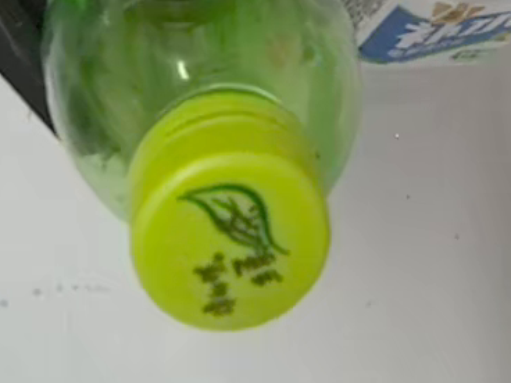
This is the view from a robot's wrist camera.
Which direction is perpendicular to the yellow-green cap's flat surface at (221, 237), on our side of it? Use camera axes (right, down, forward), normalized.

[0.06, 0.53, -0.85]

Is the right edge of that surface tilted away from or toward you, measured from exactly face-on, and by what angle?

2° away

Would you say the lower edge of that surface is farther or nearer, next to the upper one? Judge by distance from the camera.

farther

